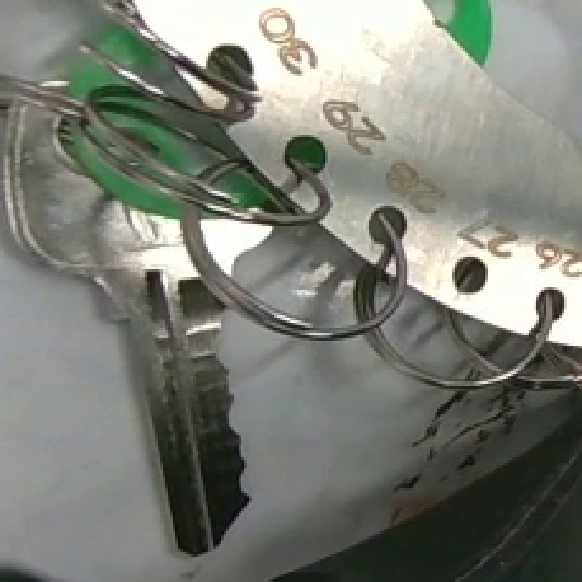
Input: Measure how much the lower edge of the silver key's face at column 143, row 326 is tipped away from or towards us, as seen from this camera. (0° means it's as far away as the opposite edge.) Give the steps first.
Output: Normal (right, down, forward): [0.30, 0.09, -0.95]
Result: 7° away
